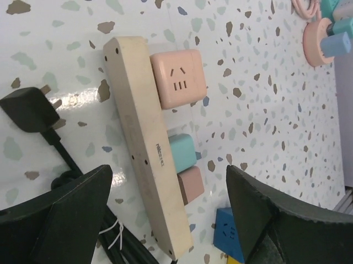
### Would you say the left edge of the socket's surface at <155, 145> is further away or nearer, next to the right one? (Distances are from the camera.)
Nearer

